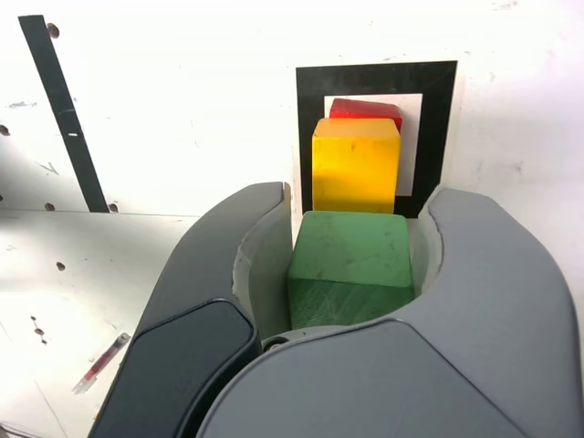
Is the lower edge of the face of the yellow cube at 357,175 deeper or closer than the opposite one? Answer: Deeper
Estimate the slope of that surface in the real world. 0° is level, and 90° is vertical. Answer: 3°
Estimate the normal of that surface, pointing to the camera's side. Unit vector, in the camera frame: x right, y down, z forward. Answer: x=-0.17, y=0.42, z=-0.89
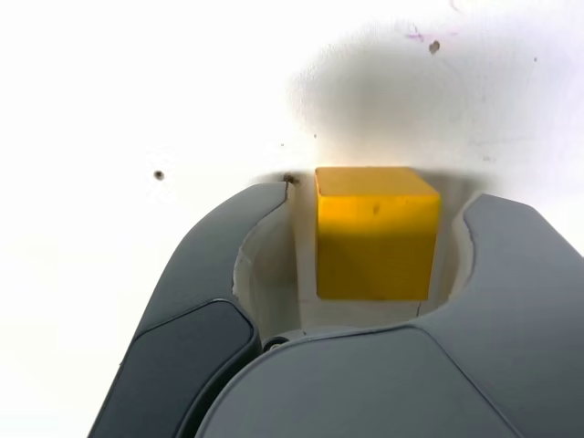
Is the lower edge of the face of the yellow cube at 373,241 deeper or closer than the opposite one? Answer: Deeper
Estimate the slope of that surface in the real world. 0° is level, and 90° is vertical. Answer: 3°
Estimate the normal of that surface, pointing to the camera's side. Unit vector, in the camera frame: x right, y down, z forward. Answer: x=-0.03, y=0.32, z=-0.95
